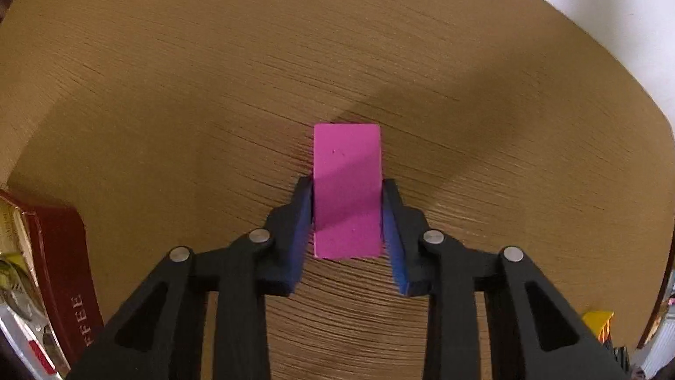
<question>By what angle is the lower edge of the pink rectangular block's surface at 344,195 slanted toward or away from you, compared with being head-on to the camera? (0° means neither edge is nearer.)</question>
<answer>5° away from me</answer>
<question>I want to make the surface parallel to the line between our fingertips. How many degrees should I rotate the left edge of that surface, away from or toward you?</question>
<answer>turn it 2° away from me</answer>
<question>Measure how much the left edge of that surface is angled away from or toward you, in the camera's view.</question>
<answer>2° toward me</answer>
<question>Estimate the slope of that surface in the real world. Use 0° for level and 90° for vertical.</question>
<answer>4°</answer>
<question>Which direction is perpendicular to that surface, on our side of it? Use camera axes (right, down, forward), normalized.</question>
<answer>[0.02, 0.07, -1.00]</answer>
